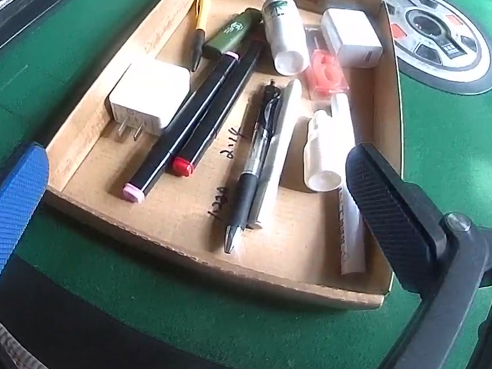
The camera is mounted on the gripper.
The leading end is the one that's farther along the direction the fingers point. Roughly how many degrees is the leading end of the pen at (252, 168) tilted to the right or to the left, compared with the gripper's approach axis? To the right by 20 deg
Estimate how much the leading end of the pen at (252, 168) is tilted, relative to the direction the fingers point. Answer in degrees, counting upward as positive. 23
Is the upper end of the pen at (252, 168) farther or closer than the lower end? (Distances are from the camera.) Farther
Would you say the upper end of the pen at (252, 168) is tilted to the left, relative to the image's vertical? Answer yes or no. No
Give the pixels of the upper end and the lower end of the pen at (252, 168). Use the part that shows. (274, 81) and (227, 253)
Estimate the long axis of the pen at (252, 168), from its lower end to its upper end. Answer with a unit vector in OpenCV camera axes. x=0.22, y=-0.84, z=0.49
